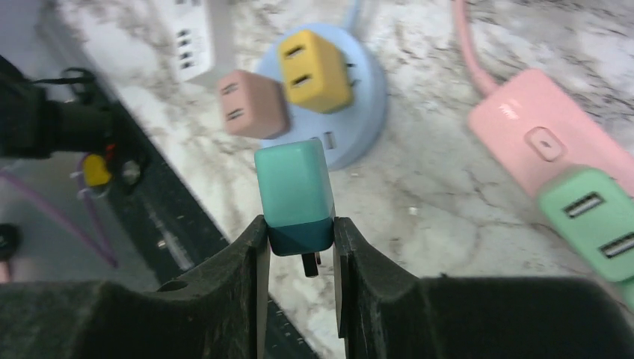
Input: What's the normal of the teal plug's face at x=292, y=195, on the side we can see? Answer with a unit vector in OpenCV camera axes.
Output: (-0.09, 0.10, -0.99)
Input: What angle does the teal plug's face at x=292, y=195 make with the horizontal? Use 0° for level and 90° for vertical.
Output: 26°
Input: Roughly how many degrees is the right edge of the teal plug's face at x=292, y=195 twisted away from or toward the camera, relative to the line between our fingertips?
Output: 5° toward the camera
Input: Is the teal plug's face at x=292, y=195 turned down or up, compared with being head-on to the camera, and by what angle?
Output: 8° down
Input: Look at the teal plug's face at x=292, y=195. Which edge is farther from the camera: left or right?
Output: The left edge
